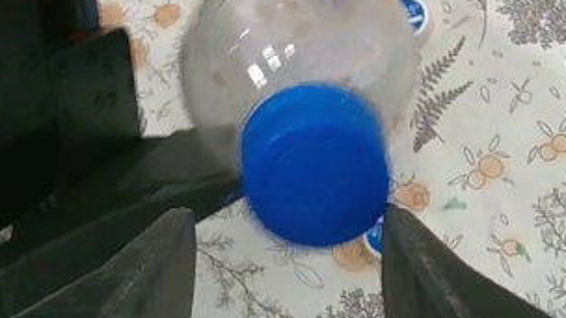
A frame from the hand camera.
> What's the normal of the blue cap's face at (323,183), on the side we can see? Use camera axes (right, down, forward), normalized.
[0.06, 0.41, -0.91]
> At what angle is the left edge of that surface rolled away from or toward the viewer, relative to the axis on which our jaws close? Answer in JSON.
{"direction": "toward", "degrees": 5}
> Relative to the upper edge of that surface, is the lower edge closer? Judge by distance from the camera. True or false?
false
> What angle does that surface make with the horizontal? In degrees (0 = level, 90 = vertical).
51 degrees
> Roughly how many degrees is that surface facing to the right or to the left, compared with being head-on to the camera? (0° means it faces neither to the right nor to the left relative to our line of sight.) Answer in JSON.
{"direction": "right", "degrees": 7}
